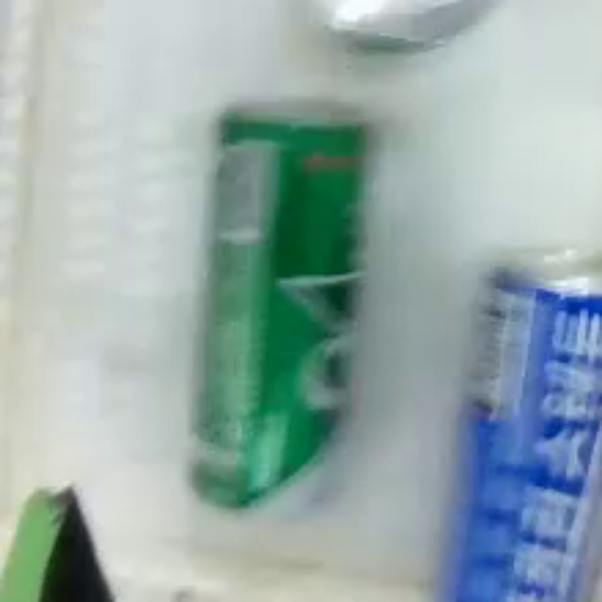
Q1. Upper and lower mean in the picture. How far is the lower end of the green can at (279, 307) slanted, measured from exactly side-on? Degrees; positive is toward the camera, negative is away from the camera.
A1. -15

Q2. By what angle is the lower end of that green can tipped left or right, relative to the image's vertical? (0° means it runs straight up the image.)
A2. Left by 7°

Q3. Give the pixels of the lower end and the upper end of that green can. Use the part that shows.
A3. (256, 511) and (303, 104)

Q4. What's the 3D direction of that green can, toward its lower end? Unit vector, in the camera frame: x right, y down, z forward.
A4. x=-0.12, y=0.96, z=0.24

